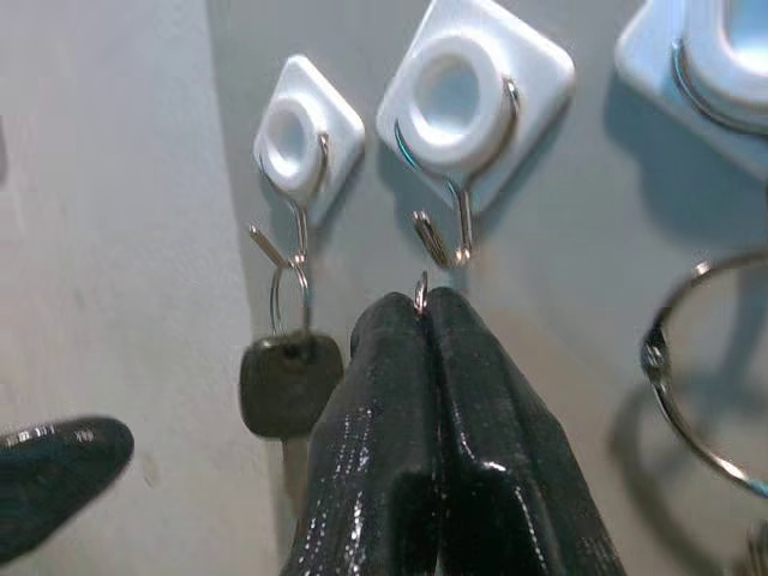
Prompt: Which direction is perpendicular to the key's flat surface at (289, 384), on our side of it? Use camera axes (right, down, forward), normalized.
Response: x=0.21, y=0.39, z=-0.90

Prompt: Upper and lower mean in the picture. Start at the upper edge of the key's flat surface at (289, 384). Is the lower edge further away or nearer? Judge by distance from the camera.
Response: Further away

